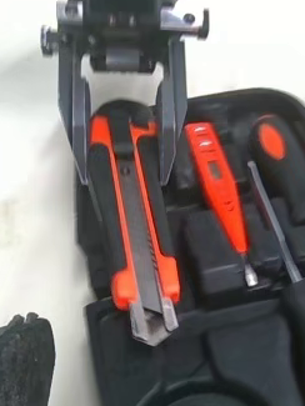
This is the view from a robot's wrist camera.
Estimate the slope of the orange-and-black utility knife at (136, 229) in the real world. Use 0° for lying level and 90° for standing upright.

8 deg

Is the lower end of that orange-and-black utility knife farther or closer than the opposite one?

closer

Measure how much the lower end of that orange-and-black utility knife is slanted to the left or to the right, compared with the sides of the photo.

to the right by 11 deg

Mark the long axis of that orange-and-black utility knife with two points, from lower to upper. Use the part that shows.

(158, 344) and (113, 107)

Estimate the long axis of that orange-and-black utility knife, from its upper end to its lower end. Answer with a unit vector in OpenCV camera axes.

(0.16, 0.75, -0.65)

